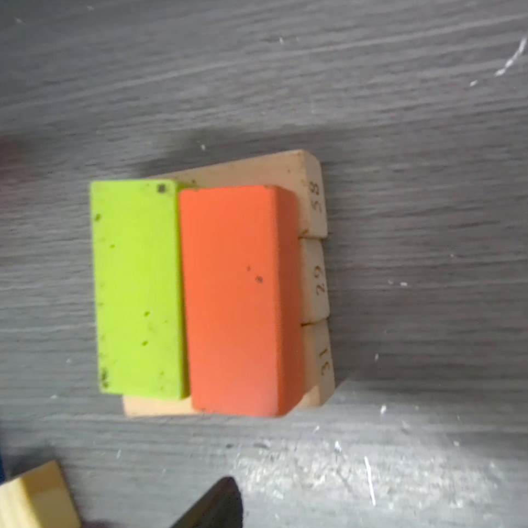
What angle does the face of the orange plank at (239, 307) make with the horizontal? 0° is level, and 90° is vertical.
1 deg
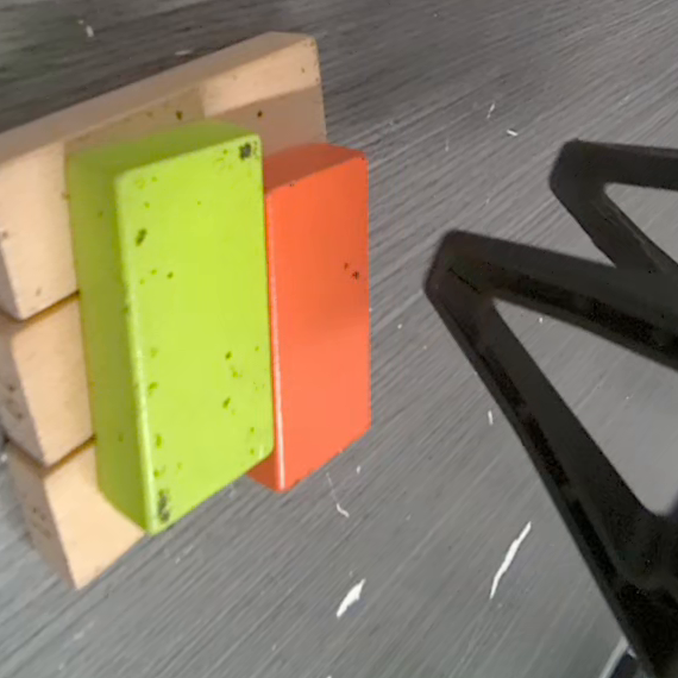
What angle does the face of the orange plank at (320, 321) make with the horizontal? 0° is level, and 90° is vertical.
0 deg
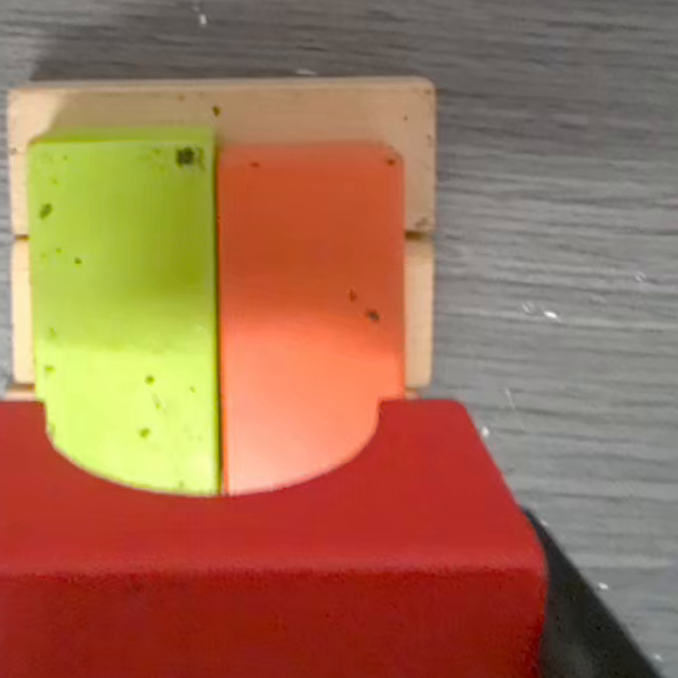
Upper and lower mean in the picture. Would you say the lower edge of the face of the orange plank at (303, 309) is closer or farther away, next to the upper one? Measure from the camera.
farther away
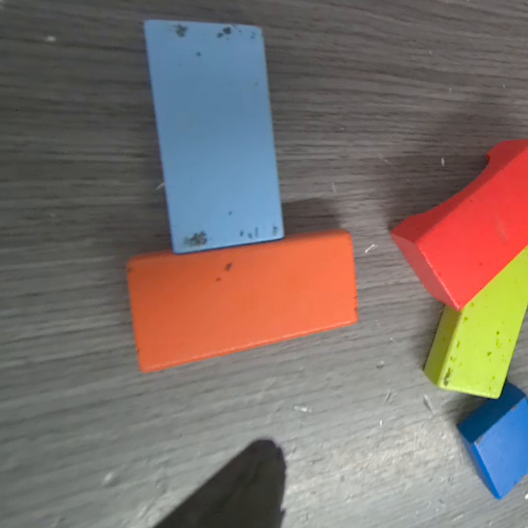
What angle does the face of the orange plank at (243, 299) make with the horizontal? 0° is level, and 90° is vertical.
1 deg
